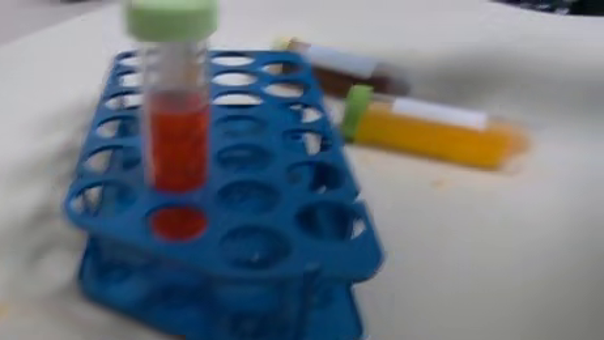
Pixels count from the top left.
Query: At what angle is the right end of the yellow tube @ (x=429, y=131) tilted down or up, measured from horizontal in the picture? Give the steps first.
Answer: Ends: right (x=525, y=151); left (x=342, y=112)
Result: 12 degrees down.
